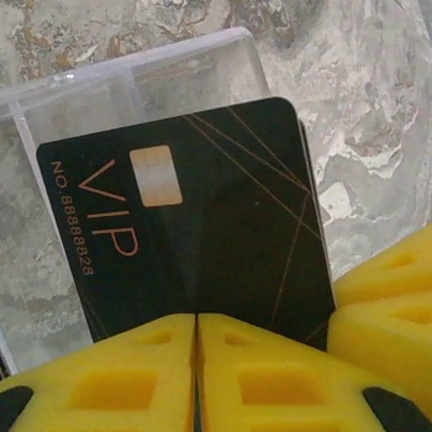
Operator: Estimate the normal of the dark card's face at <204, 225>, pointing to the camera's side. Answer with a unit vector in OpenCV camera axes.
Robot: [-0.29, 0.32, -0.90]
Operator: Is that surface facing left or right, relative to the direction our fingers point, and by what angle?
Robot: 20 deg left
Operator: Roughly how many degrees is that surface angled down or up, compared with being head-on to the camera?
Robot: 21 deg down
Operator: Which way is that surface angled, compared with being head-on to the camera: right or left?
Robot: left
